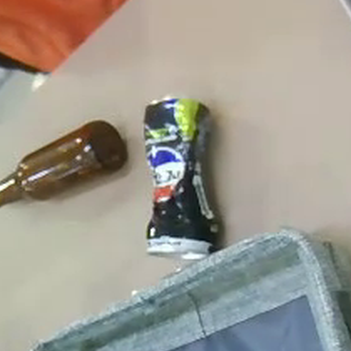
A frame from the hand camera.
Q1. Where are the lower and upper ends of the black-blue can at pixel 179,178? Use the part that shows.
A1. 182,257 and 172,99

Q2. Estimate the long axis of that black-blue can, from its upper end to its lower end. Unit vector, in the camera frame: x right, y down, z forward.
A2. (0.05, 0.98, -0.22)

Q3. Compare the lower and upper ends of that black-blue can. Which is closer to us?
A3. Lower.

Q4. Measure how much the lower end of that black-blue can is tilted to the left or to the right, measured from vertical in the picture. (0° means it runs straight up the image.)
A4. Right by 4°.

